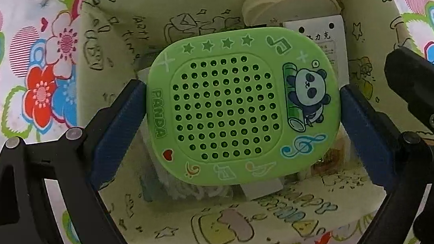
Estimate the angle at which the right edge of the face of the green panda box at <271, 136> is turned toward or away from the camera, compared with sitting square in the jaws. 1 degree toward the camera
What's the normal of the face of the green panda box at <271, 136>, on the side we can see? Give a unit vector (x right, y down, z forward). [-0.11, 0.02, -0.99]
